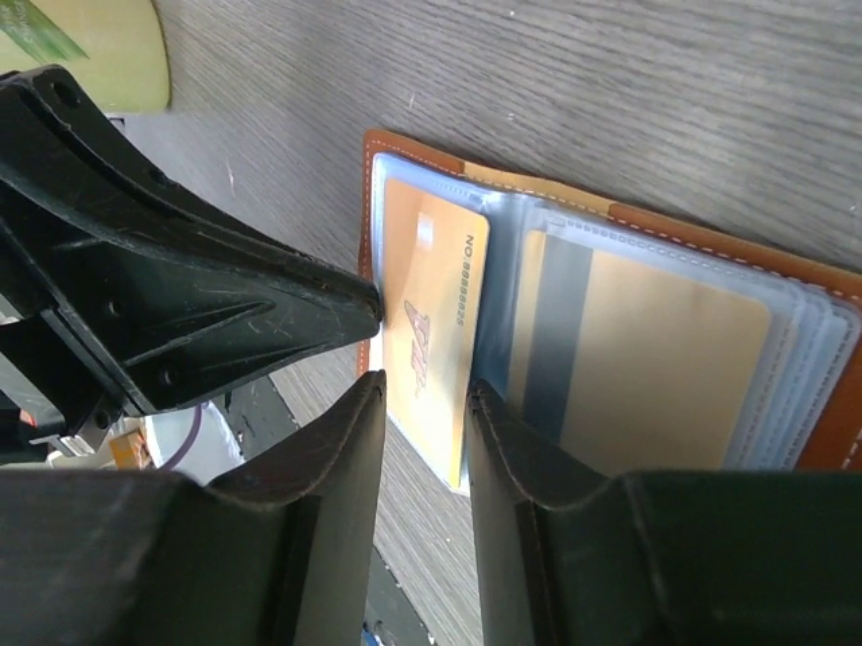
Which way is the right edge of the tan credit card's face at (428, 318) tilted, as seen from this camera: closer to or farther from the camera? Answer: closer to the camera
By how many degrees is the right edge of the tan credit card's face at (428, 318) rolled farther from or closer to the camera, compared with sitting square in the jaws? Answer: closer to the camera by 52 degrees
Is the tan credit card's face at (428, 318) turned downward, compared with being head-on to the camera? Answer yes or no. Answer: yes
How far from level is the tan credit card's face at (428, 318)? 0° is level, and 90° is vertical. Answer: 0 degrees
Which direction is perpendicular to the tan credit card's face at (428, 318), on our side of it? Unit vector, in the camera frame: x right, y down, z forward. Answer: [-0.79, 0.20, -0.57]
